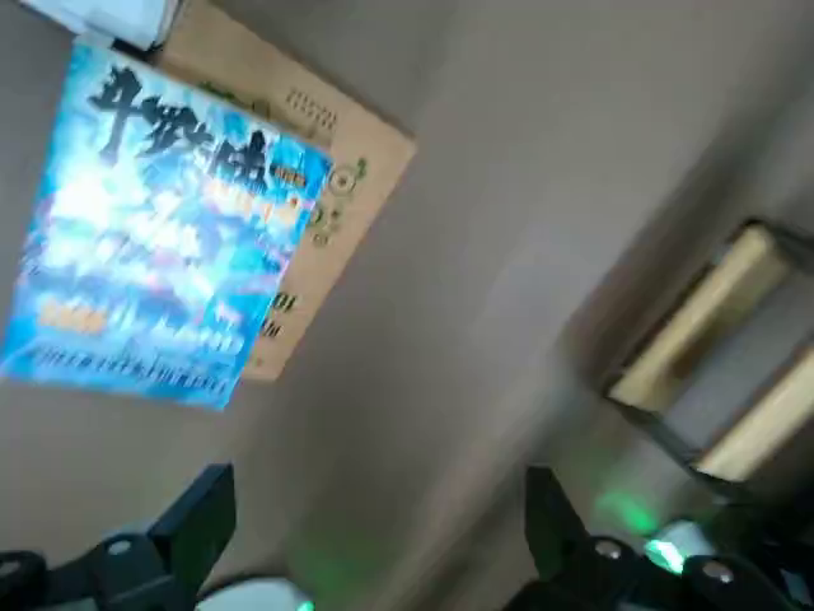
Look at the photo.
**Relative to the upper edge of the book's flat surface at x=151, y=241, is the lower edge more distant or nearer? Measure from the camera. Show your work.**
Normal (right, down, forward): [0.33, 0.50, -0.80]
Result: more distant

